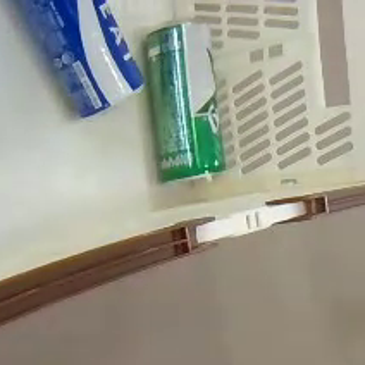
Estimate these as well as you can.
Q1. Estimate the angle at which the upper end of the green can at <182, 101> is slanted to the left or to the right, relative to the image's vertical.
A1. 7° left

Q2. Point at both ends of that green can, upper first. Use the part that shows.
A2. <173, 25> and <193, 178>

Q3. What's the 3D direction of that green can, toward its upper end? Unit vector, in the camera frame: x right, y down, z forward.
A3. x=-0.18, y=-0.98, z=-0.03

